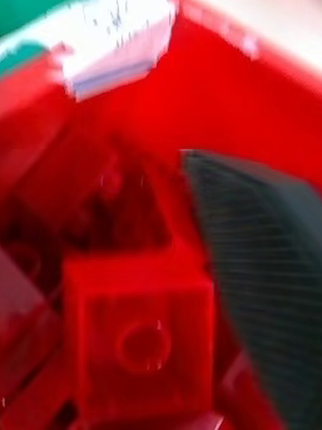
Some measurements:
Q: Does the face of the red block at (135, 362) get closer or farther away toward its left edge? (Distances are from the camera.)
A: Closer
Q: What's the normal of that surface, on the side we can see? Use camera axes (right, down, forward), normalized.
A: [0.31, 0.04, -0.95]
